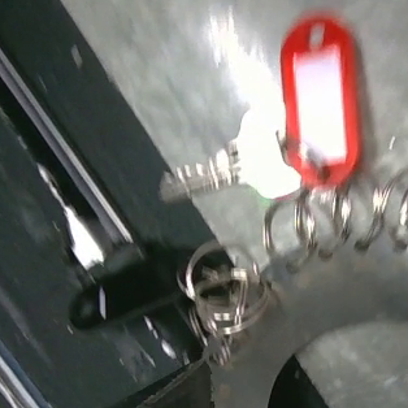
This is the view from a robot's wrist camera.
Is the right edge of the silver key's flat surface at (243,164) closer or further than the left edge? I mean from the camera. Closer
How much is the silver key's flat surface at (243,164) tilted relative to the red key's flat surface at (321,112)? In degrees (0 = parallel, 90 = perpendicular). 8 deg
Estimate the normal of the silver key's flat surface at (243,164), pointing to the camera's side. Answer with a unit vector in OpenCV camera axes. x=-0.46, y=0.06, z=-0.89
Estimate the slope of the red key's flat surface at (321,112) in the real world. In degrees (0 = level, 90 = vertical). 8 deg
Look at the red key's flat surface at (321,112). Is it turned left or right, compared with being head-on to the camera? Left
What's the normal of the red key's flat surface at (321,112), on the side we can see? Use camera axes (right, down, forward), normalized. x=-0.50, y=-0.07, z=-0.87
